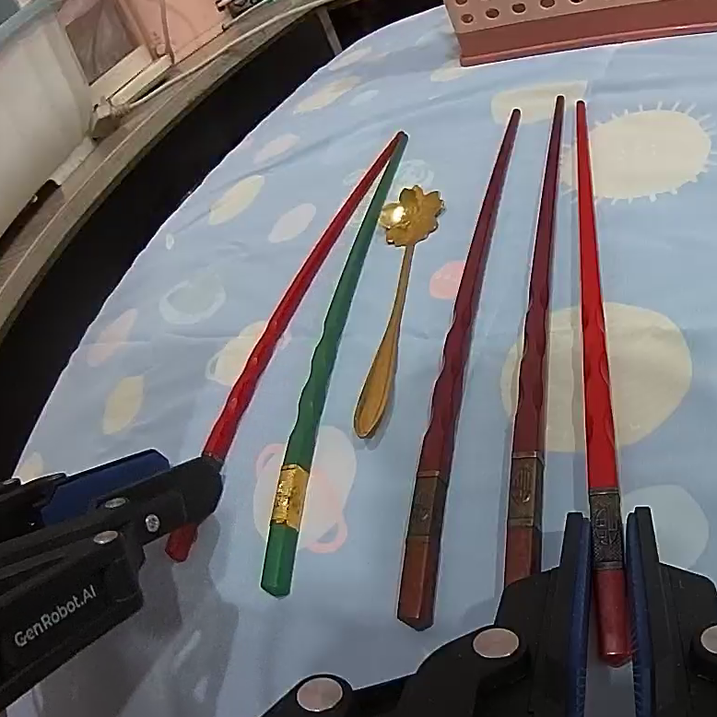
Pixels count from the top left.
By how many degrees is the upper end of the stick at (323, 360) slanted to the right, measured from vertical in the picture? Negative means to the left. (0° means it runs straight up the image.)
16
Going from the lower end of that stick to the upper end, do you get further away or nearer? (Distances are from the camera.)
Further away
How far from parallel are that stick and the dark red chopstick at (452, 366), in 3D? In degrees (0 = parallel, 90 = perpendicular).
5 degrees
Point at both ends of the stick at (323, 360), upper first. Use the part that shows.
(406, 134) and (274, 596)
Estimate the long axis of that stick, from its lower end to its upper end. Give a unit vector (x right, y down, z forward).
(0.19, -0.76, 0.62)
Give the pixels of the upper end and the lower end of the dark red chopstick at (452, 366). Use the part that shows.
(517, 109) and (412, 628)
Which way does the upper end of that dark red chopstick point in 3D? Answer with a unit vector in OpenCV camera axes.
(0.26, -0.78, 0.57)
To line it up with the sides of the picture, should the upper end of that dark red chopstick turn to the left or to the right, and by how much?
Turn it 11 degrees left
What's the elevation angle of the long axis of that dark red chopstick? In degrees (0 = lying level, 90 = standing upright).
1 degree
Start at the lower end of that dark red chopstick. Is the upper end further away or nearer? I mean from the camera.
Further away
